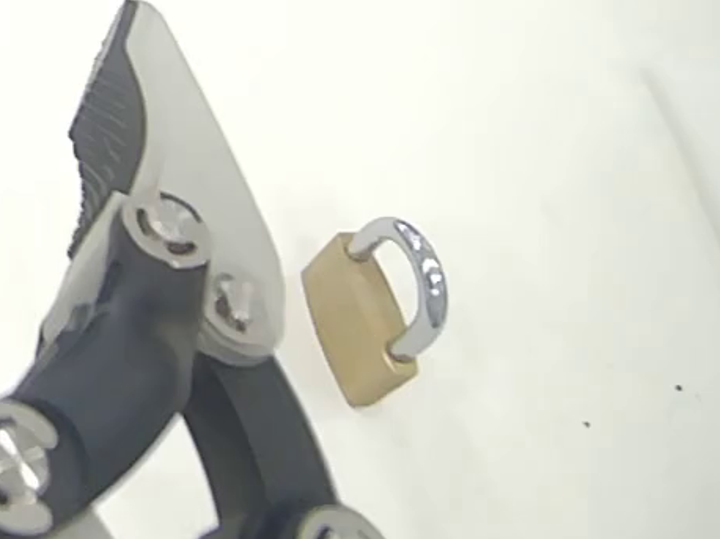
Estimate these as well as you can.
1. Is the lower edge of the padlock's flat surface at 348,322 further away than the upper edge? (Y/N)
Y
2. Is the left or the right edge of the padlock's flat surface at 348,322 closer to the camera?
Right
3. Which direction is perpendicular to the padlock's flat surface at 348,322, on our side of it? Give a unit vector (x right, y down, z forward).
(-0.79, 0.09, -0.61)
